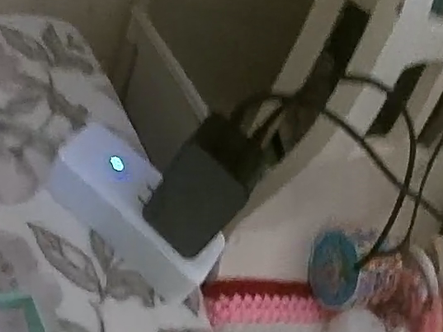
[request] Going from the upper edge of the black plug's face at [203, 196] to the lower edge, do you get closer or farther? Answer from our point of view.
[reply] farther
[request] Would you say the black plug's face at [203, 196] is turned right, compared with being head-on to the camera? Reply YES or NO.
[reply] NO
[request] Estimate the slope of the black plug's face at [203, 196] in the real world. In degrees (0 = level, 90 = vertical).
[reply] 88 degrees
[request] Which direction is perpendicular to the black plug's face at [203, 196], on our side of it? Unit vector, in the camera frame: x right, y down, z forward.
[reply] (-0.34, 0.49, -0.80)
